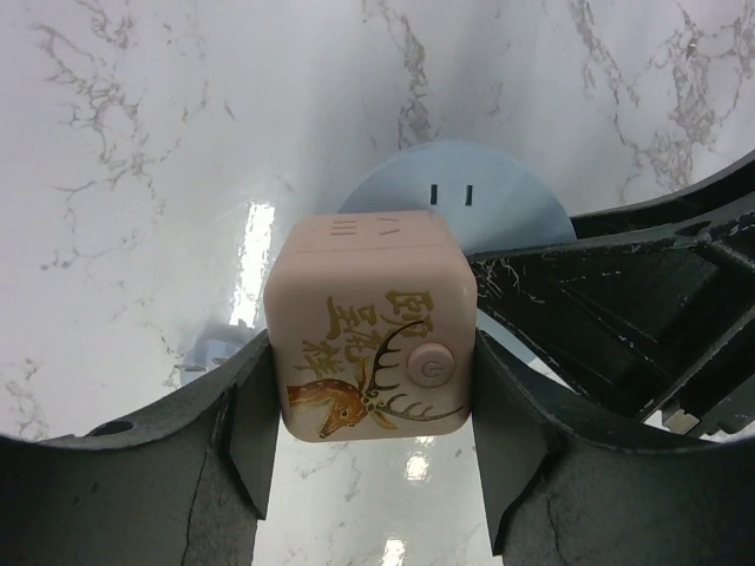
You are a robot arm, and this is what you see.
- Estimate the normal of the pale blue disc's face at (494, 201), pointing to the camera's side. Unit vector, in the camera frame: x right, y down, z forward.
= (0.07, 0.31, -0.95)
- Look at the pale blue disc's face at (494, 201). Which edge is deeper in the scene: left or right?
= Right.
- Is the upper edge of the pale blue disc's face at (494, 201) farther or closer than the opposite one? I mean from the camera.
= Closer.
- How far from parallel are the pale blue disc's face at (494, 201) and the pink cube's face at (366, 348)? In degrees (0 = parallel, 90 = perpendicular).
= 2 deg.
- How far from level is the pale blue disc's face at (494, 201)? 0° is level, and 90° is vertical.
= 7 deg.
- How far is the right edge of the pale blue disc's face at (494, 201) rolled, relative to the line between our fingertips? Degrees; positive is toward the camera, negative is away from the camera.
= -5
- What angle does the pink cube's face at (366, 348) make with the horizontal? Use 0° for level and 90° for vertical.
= 10 deg.
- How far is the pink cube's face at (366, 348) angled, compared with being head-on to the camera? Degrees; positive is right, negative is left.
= 2
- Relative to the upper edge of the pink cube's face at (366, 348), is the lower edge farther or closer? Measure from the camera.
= Farther.
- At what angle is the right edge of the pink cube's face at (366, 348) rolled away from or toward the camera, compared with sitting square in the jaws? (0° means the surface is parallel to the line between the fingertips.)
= Away by 3 deg.
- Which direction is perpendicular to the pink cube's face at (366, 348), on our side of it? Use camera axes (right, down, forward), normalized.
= (0.05, 0.34, -0.94)
